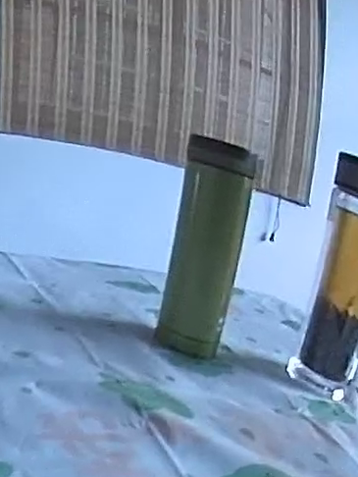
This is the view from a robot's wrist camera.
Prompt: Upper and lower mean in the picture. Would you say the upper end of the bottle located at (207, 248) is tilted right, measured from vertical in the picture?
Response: Yes.

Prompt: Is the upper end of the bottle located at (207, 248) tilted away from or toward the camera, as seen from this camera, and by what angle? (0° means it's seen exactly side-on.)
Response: 6 deg toward the camera.

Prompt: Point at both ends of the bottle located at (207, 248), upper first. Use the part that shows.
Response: (224, 141) and (184, 353)

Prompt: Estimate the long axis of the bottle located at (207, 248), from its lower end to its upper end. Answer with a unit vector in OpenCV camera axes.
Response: (0.22, -0.97, -0.11)

